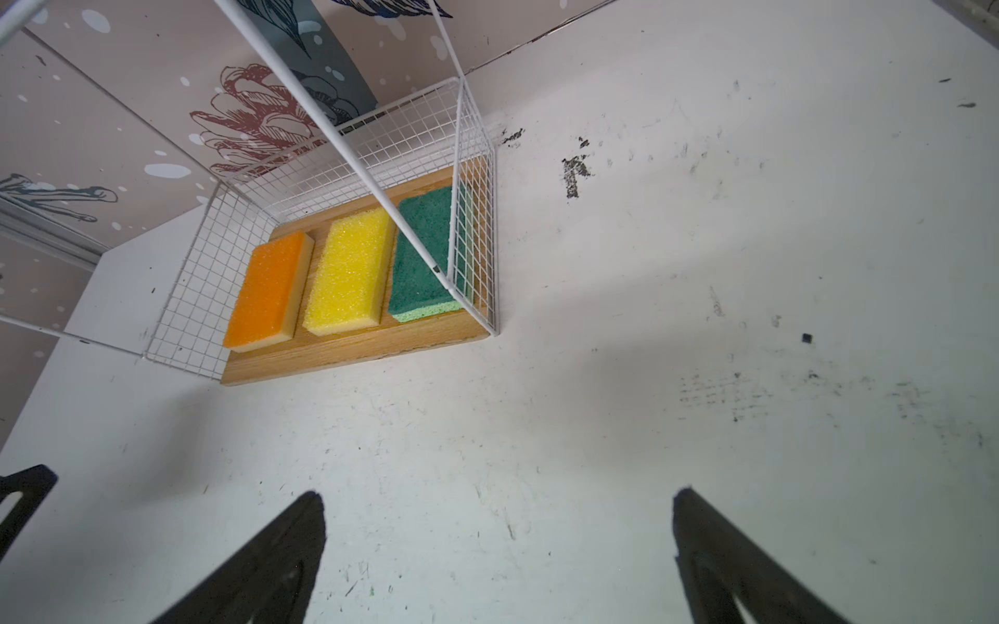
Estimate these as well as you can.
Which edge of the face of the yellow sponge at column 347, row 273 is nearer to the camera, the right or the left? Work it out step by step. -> Normal (right, down, forward): [-0.34, -0.44, -0.83]
Result: Right
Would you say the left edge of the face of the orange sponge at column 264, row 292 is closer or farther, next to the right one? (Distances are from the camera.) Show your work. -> Normal (right, down, forward): [-0.32, -0.43, -0.85]
Result: Farther
